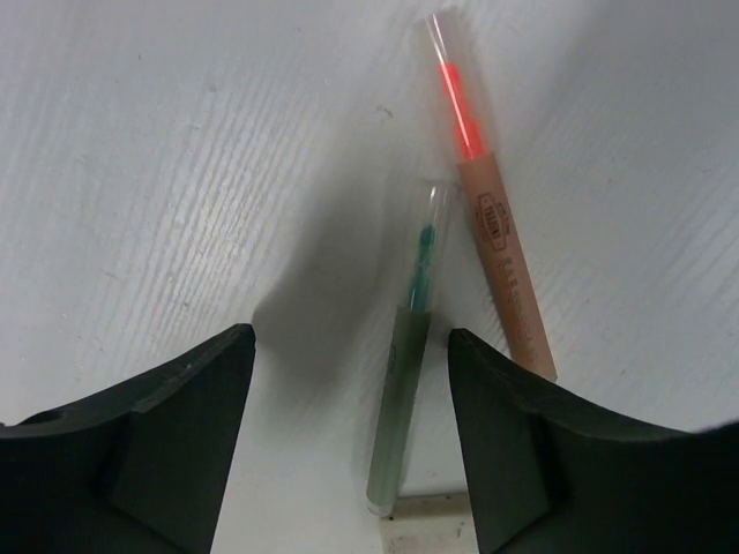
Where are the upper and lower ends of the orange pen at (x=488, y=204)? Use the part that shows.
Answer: (x=431, y=15) and (x=539, y=382)
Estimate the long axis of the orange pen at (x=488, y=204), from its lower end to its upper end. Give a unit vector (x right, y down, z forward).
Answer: x=-0.34, y=-0.91, z=-0.23
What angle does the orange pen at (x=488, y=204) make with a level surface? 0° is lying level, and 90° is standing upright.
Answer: 2°
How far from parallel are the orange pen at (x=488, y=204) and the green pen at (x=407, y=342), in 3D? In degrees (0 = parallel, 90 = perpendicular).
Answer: 28°
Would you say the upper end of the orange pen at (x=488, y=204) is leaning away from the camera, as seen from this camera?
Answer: no
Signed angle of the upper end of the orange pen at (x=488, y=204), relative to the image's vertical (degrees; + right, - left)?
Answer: -16
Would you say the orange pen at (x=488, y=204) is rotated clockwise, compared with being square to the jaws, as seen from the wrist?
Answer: no
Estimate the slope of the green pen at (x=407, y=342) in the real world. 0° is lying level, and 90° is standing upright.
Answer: 3°
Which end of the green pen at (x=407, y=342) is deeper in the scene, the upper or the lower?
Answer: lower
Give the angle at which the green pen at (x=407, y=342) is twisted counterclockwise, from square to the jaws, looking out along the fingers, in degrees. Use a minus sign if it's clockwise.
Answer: -9
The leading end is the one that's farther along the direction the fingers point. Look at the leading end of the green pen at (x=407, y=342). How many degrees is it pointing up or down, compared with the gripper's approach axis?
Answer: 54° up
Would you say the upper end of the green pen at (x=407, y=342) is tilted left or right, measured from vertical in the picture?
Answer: right
